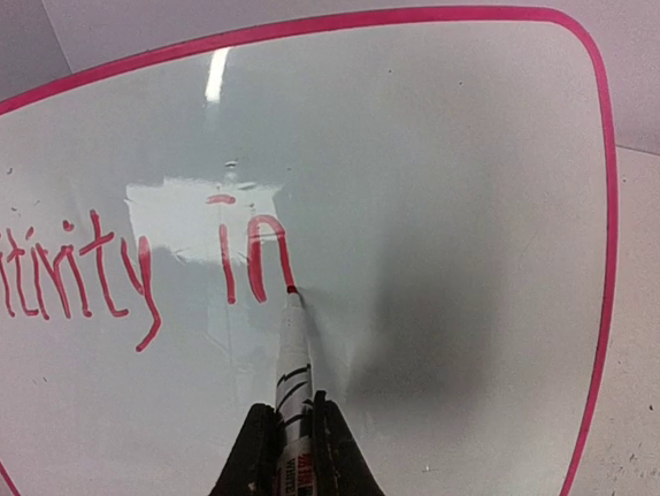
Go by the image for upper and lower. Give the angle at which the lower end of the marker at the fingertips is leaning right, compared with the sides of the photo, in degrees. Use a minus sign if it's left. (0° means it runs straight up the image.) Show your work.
Ends: lower [294, 495]; upper [293, 285]
Result: 0
